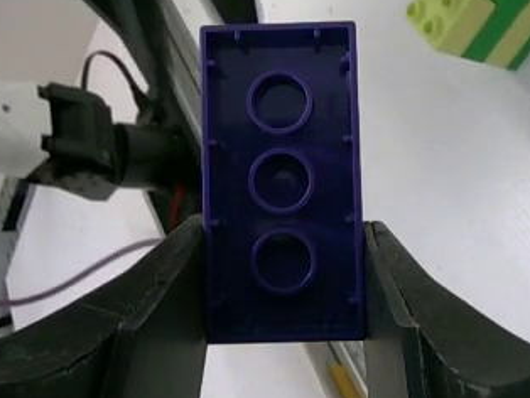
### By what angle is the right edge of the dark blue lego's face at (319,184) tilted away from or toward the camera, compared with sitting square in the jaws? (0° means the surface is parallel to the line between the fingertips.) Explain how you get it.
Normal (right, down, forward): (-0.10, -0.04, -0.99)
Line between the fingertips: (1.00, 0.01, -0.08)
Result: 1° toward

